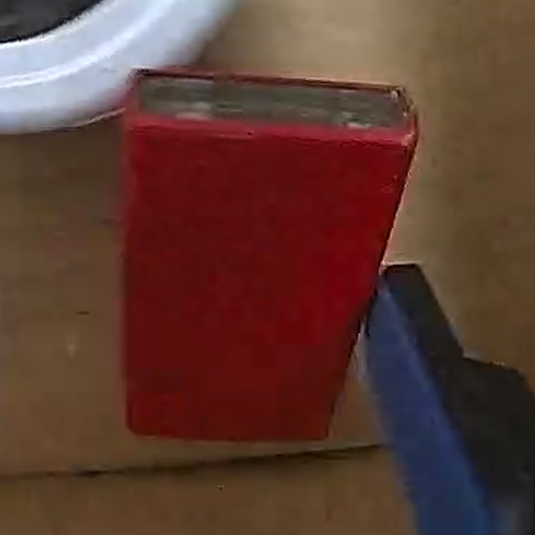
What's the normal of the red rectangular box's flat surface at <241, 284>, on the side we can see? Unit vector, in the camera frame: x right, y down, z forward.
[0.02, 0.69, -0.72]
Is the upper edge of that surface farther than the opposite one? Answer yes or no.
No
